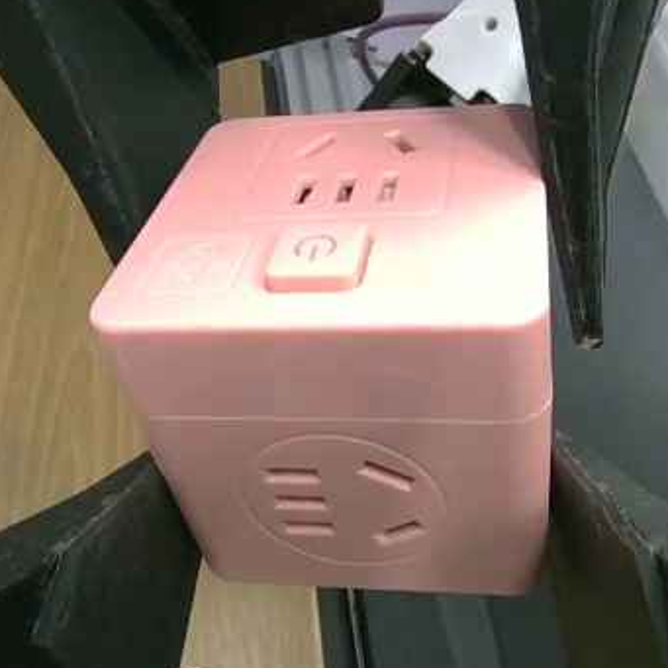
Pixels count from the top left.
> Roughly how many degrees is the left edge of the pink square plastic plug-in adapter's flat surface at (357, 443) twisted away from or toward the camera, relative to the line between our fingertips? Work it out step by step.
Normal (right, down, forward): [-0.19, 0.63, -0.75]
Line between the fingertips: [1.00, -0.01, -0.10]
Result: Away by 7 deg
